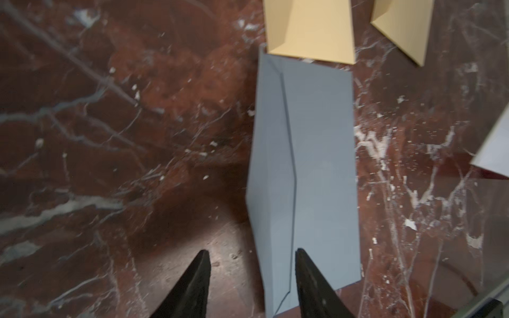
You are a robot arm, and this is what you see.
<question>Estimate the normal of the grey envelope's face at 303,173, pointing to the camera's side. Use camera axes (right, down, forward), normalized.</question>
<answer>x=0.39, y=-0.02, z=-0.92</answer>
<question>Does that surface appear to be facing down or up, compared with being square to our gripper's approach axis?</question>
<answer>Up</answer>
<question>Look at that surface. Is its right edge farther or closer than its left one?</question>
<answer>Farther</answer>
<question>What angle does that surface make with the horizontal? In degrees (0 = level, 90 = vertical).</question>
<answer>0°</answer>
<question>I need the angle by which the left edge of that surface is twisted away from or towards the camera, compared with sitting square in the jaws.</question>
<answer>22° towards the camera</answer>
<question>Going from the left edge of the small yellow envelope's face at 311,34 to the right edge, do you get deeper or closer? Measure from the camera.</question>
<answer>Deeper</answer>
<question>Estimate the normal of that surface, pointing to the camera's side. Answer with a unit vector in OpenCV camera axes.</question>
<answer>x=0.39, y=-0.01, z=-0.92</answer>
